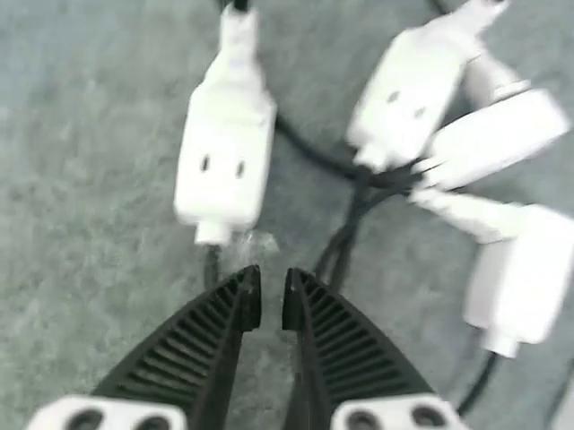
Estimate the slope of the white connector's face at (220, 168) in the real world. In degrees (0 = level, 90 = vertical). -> 3°.
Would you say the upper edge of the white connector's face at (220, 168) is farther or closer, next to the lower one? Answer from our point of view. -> Farther.
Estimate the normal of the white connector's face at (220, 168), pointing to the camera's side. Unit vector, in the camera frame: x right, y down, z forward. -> [0.09, -0.13, -0.99]
